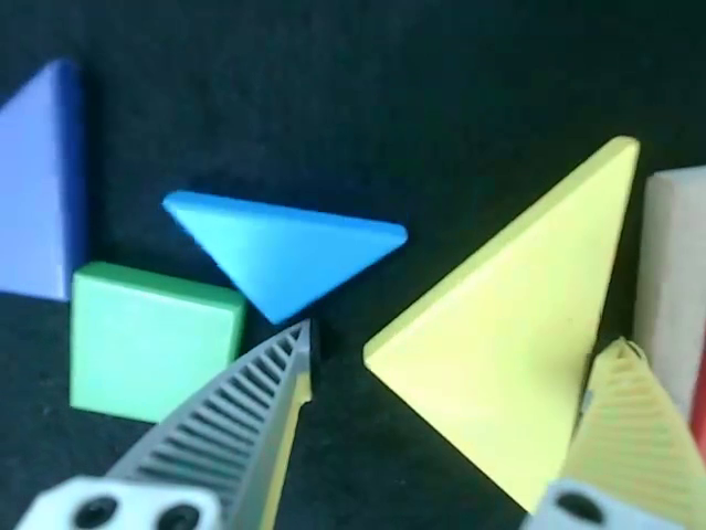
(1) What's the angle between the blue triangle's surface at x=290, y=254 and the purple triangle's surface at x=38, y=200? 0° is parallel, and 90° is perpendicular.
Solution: 2 degrees
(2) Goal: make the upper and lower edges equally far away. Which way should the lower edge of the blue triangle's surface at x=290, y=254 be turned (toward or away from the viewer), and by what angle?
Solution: turn it 23 degrees toward the viewer
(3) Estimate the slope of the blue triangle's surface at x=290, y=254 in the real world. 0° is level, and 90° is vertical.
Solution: 1 degree
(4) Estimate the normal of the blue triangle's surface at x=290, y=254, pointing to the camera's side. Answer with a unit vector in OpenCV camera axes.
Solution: (-0.01, 0.40, -0.92)
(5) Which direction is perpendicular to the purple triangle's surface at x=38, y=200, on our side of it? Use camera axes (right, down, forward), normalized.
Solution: (-0.03, 0.37, -0.93)
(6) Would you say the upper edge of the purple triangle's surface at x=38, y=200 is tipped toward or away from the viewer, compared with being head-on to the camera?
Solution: toward
